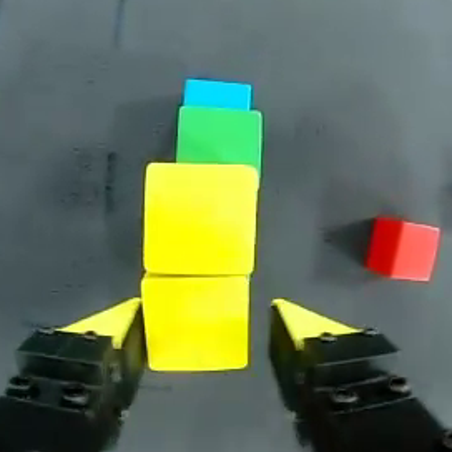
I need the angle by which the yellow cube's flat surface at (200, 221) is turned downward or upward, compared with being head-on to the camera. Down by 6°
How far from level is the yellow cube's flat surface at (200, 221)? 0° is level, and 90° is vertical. 1°
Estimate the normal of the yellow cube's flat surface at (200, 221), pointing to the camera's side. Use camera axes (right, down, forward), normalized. [0.10, 0.11, -0.99]
